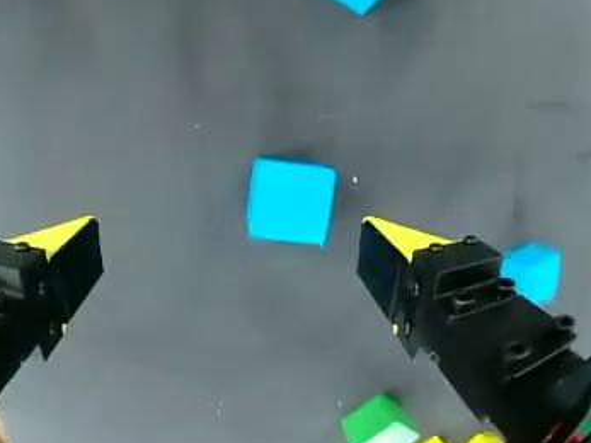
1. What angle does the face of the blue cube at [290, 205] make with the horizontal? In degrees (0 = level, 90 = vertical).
1 degree.
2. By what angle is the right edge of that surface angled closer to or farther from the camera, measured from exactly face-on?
Farther from the camera by 8 degrees.
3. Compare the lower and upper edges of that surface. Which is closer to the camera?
The upper edge.
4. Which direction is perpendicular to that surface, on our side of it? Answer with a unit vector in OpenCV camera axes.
(0.15, 0.20, -0.97)
